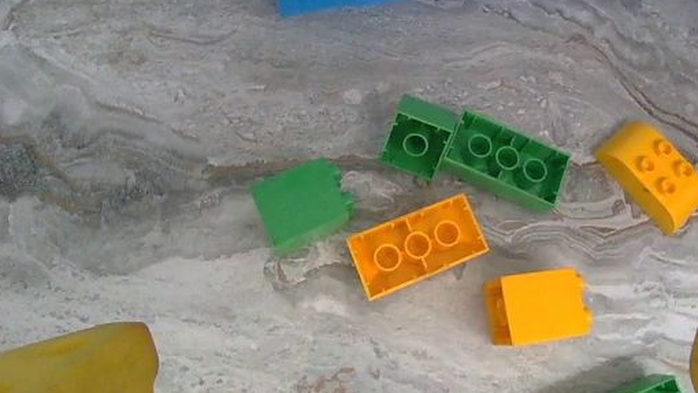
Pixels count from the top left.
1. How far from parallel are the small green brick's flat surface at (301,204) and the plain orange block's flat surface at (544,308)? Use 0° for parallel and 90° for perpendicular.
1°.
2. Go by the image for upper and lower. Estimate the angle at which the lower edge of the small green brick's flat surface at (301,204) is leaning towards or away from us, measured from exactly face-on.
Towards us by 12°.
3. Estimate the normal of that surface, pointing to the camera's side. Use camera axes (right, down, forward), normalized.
x=0.02, y=-0.23, z=-0.97
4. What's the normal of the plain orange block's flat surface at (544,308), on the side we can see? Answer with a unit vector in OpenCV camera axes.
x=0.01, y=-0.24, z=-0.97
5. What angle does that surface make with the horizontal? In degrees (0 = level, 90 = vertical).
1°.
